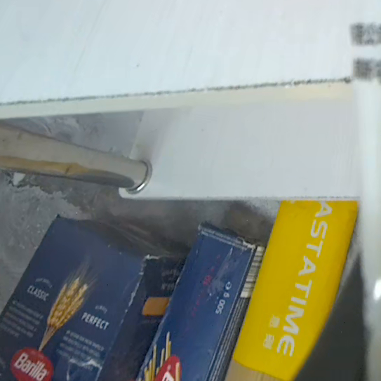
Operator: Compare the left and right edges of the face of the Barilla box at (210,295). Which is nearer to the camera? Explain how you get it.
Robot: Normal (right, down, forward): [-0.57, -0.17, -0.81]
Result: right
